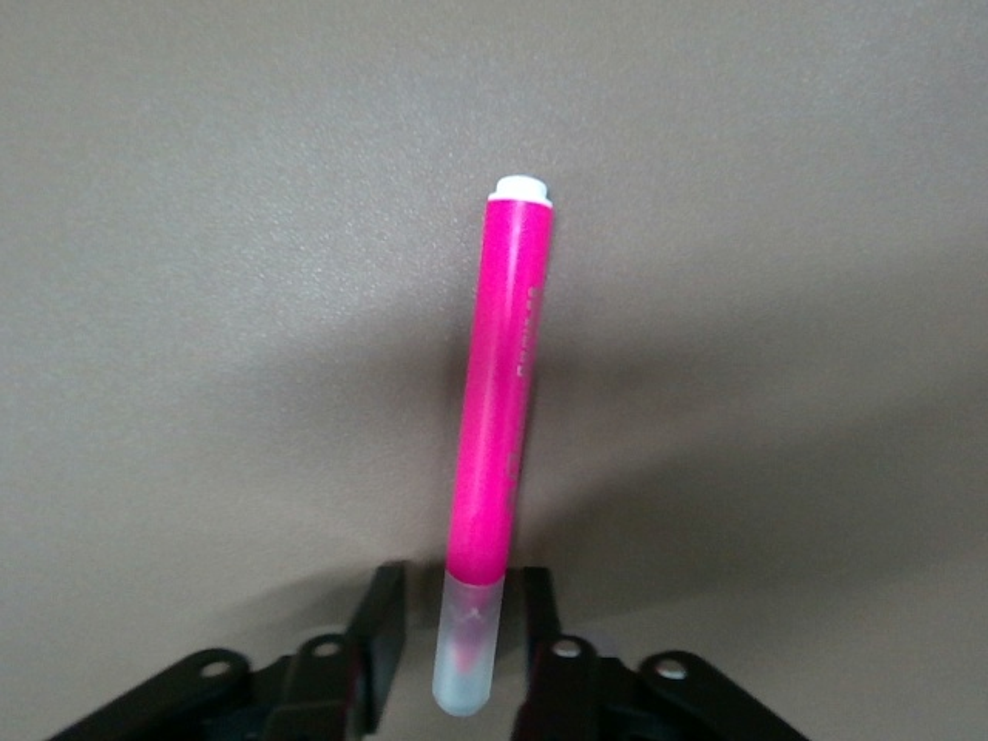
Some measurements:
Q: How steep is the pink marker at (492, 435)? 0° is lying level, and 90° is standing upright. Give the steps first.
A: Ends: lower (458, 715); upper (524, 176)
Axis, upper to lower (right, down, forward): x=-0.12, y=0.98, z=0.16
Up: x=0.03, y=0.13, z=-0.99
Result: 2 degrees
